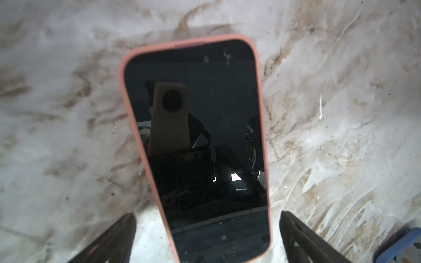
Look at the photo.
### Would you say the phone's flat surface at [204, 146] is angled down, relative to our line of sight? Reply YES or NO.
YES

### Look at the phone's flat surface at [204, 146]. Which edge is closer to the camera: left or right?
left

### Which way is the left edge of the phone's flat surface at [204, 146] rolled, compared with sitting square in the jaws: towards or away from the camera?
towards

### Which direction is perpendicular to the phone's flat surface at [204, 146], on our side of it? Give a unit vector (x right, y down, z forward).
[0.27, 0.16, -0.95]

